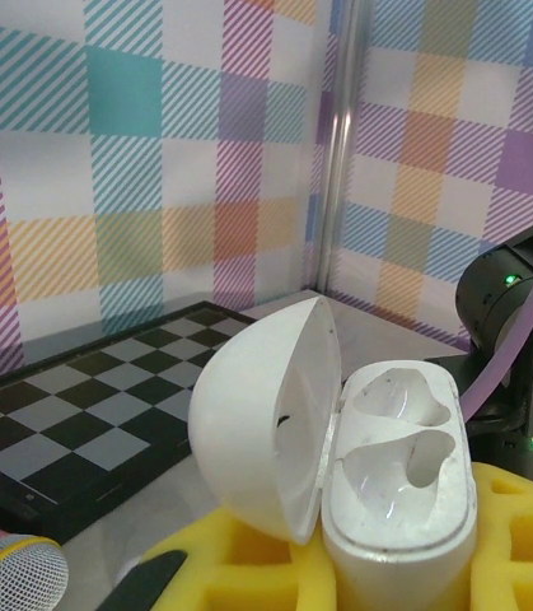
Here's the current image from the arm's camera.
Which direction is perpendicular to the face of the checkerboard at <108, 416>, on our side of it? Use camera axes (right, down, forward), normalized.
[0.08, -0.92, -0.40]
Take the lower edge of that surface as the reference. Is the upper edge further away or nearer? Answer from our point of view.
Further away.
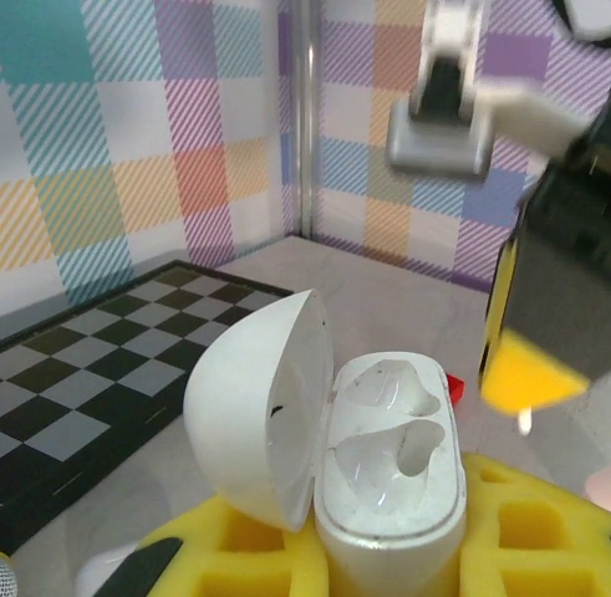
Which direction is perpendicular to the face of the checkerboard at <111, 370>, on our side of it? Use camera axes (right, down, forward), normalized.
[0.00, -0.88, -0.48]
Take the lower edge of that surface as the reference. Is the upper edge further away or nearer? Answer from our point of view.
Further away.
